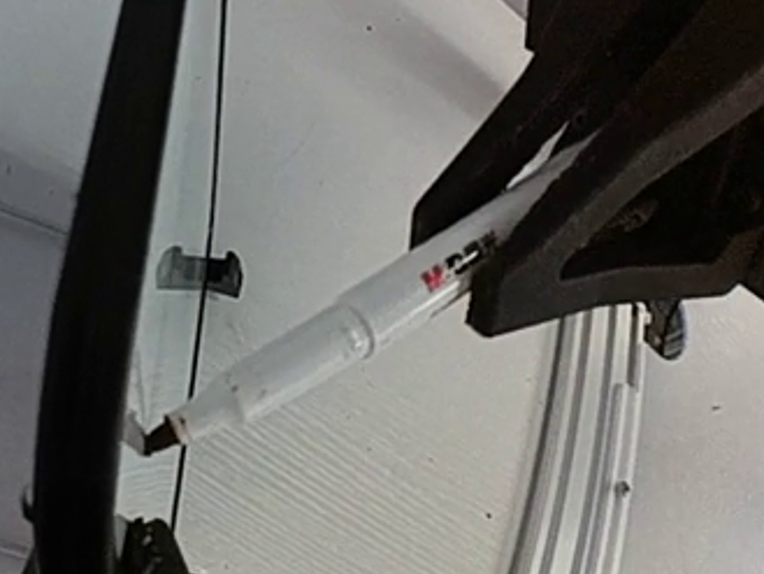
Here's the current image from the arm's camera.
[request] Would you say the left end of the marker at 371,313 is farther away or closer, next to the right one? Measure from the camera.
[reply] Closer
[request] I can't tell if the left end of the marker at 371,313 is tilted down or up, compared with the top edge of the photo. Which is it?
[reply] Down
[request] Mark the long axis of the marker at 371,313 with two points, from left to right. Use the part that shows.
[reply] 147,457 and 583,150
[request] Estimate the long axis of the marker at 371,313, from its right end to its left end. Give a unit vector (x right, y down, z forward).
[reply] (-0.76, 0.52, -0.39)
